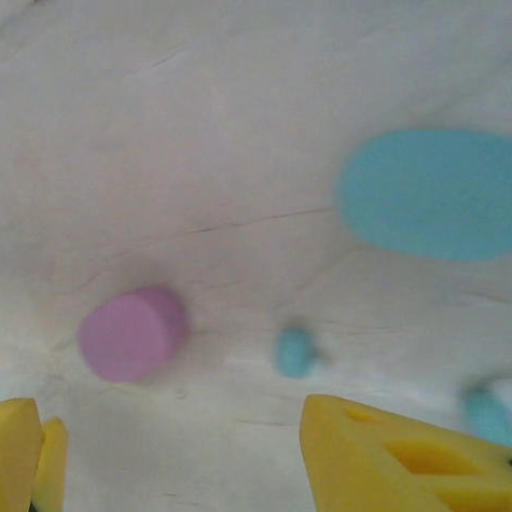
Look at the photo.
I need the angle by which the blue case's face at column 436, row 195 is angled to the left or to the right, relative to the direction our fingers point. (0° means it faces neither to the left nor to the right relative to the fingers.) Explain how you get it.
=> Normal (right, down, forward): x=-0.32, y=0.22, z=-0.92
Fingers: x=-0.19, y=-0.43, z=0.88
Result: Left by 31°.
